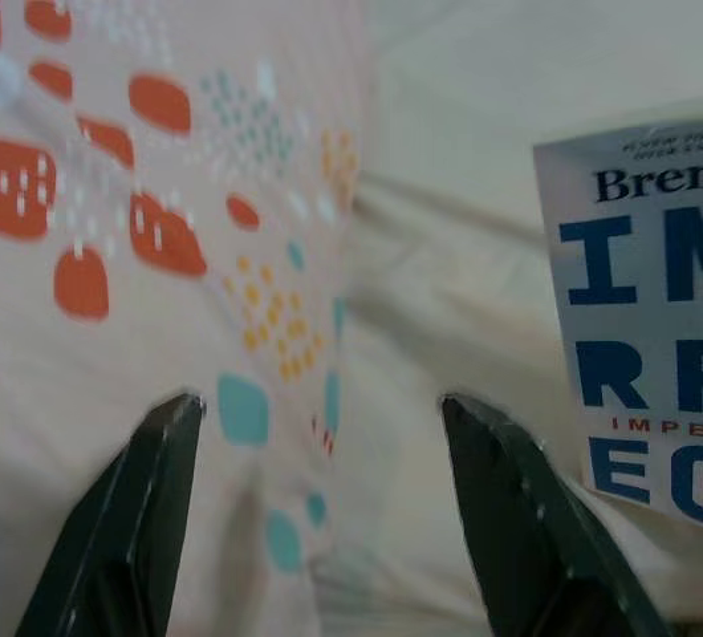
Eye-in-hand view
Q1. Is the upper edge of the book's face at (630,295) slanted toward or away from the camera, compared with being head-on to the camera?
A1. Toward.

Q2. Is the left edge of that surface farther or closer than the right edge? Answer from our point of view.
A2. Farther.

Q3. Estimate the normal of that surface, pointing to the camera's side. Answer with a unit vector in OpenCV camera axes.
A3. (-0.53, 0.53, -0.66)

